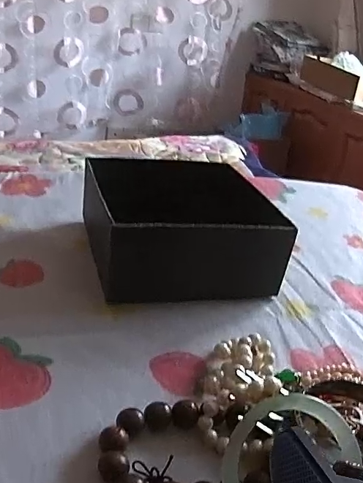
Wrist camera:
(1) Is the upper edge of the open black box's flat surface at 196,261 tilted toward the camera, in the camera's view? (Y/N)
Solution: Y
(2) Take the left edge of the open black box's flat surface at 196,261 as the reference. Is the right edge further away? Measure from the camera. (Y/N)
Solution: Y
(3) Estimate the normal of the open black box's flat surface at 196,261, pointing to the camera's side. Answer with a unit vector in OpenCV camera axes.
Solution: (0.27, 0.49, -0.83)
